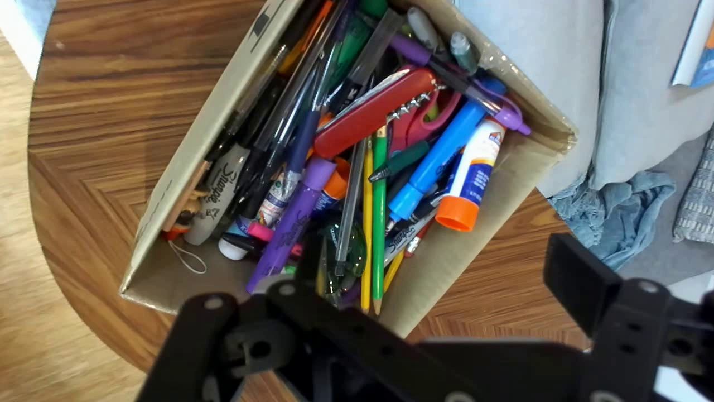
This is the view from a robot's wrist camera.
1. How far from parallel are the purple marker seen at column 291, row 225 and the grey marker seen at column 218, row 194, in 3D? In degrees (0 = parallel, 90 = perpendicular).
7 degrees
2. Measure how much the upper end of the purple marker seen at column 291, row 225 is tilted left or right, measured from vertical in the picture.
29 degrees right
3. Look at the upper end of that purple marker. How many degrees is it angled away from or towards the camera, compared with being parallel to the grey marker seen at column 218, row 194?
6 degrees away
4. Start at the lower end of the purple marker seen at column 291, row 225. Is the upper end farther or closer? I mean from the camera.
closer
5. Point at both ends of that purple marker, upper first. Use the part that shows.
column 327, row 158 and column 252, row 294
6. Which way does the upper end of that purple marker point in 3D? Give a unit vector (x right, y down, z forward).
(0.49, -0.84, -0.23)
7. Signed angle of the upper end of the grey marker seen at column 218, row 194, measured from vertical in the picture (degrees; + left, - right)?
-23
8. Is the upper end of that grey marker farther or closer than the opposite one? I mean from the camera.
closer
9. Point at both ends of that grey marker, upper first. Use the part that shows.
column 239, row 144 and column 196, row 245
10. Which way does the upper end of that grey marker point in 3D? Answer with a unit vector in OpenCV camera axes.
(0.46, -0.82, -0.34)
